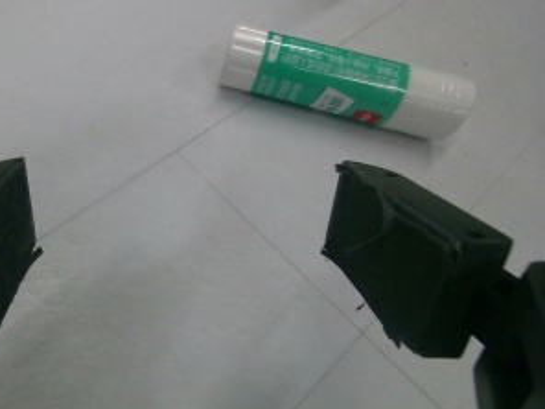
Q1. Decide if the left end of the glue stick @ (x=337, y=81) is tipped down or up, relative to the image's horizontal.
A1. Up

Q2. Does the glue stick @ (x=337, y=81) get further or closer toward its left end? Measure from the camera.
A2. Closer

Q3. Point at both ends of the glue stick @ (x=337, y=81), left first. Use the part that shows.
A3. (x=226, y=54) and (x=467, y=113)

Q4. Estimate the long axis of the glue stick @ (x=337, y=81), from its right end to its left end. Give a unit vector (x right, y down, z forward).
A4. x=-0.95, y=-0.28, z=-0.17

